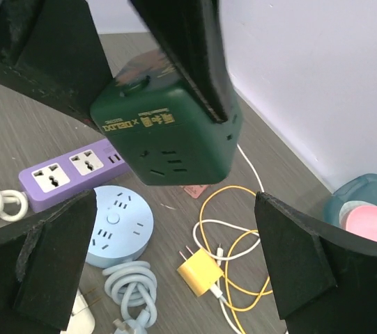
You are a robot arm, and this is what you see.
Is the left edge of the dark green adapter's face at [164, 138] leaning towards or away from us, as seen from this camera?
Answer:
Away from us
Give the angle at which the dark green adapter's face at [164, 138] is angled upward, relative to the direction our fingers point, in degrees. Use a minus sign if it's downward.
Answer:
0
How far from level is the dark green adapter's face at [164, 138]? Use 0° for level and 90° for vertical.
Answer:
88 degrees
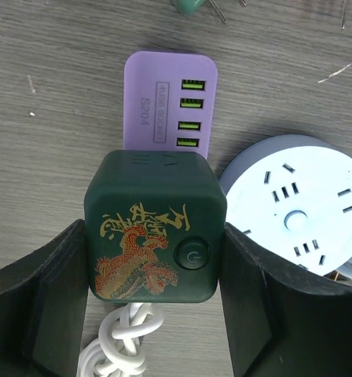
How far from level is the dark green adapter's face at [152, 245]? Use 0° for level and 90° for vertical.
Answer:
7 degrees
